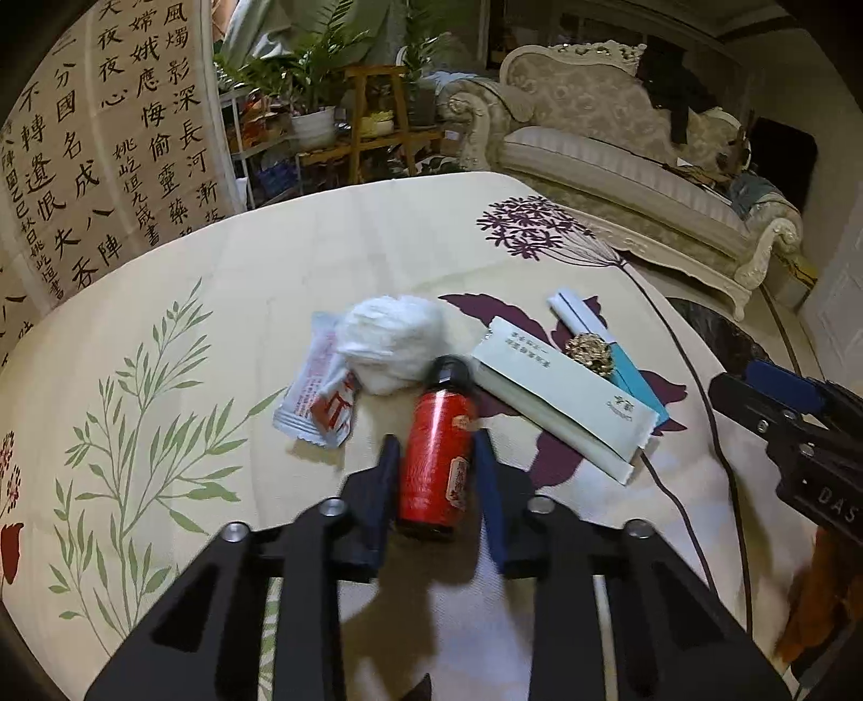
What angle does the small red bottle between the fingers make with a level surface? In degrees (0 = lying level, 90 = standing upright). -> 2 deg
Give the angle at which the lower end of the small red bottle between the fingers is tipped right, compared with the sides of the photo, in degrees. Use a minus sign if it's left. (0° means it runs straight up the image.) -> -10
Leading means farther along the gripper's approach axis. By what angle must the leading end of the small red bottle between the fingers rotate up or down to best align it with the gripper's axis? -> turn it down by 38 deg
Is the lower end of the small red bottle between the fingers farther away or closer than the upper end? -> closer
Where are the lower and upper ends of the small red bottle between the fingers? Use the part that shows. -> column 424, row 539 and column 455, row 356
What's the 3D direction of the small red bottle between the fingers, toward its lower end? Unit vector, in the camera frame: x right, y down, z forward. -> (-0.17, 0.77, -0.62)
